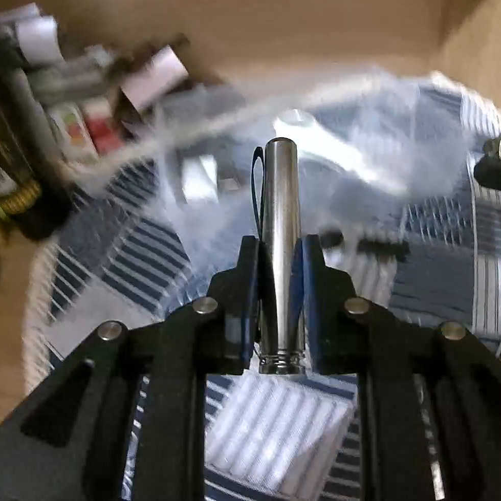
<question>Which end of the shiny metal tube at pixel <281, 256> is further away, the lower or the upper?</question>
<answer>Upper.</answer>
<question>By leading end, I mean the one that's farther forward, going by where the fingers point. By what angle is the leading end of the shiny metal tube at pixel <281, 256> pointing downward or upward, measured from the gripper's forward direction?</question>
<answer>Up by 38°.</answer>
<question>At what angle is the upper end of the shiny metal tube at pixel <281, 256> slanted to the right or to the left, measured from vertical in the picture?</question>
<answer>0°.</answer>
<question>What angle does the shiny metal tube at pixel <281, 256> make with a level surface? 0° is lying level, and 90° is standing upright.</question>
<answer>13°.</answer>
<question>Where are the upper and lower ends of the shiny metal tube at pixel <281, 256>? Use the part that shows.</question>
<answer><280, 137> and <282, 374></answer>
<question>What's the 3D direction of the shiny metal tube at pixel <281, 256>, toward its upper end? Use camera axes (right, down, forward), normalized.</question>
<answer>(0.04, -0.93, 0.37)</answer>
